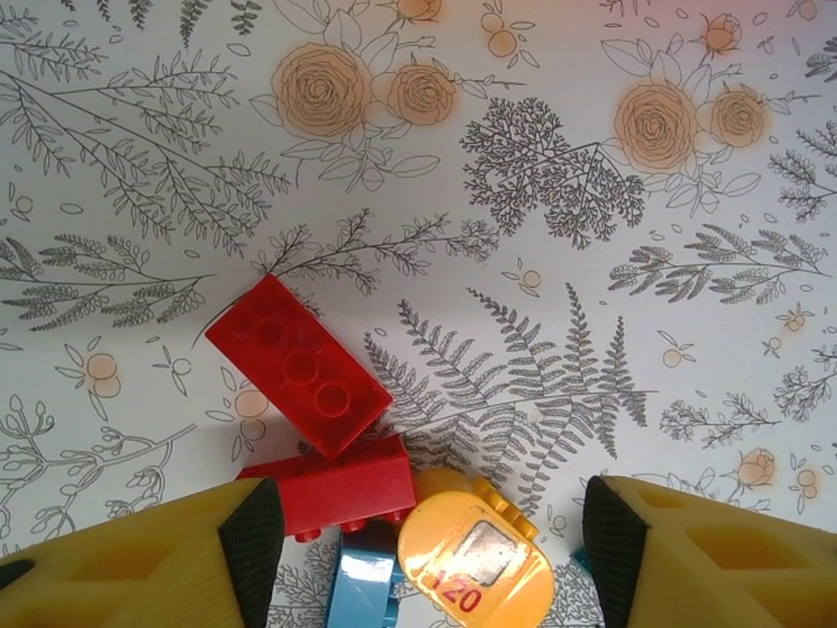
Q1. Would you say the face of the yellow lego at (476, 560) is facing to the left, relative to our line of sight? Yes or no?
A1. No.

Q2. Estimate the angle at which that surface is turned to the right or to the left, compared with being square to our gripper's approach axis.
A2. To the right by 10°.

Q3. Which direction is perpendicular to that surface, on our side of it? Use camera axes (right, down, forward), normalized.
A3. x=0.13, y=-0.02, z=-0.99

